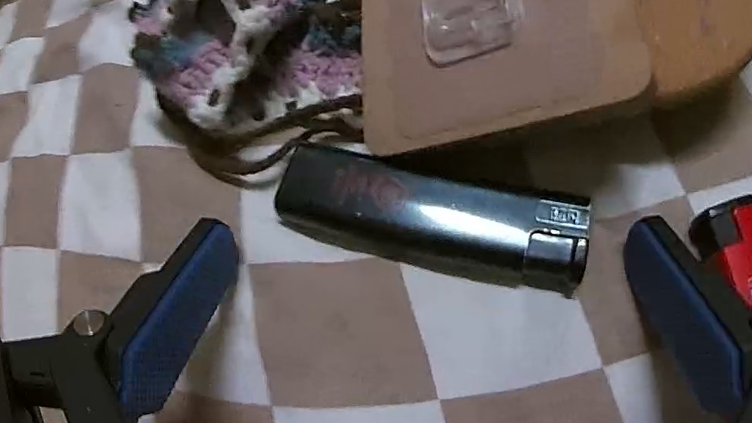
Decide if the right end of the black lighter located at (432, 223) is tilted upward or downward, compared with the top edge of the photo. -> Downward.
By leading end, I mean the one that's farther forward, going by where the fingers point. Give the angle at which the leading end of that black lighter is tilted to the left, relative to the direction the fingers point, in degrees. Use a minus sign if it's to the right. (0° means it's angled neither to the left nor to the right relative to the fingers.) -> 73
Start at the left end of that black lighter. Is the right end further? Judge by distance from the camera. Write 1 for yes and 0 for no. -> 0
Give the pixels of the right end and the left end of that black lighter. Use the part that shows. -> (588, 257) and (279, 178)
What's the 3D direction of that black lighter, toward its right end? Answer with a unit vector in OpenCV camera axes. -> (0.92, 0.26, -0.29)
